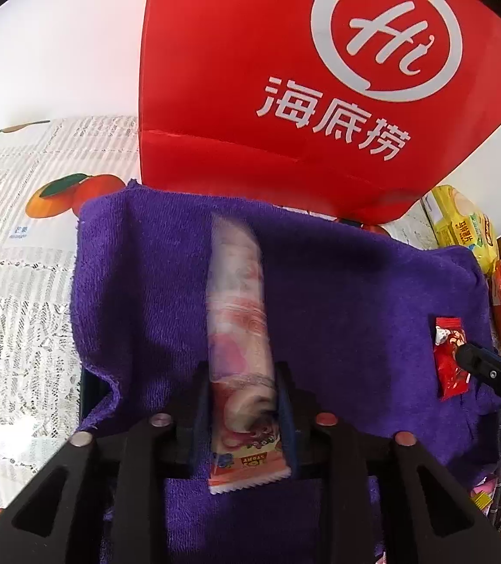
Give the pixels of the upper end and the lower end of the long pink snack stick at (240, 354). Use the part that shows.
(234, 215) and (246, 492)
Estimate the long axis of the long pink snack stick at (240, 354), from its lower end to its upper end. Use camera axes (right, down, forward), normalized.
[-0.06, -0.90, 0.43]
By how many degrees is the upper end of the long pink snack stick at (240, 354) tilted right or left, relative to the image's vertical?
3 degrees left.
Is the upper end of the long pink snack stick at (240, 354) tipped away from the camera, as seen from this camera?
Yes.
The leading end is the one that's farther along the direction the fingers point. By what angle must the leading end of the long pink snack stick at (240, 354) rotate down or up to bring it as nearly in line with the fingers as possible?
Turn it 53 degrees down.
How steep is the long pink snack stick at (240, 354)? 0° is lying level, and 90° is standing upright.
0 degrees.
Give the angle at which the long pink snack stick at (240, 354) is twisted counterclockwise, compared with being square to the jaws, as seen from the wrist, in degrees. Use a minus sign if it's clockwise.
3
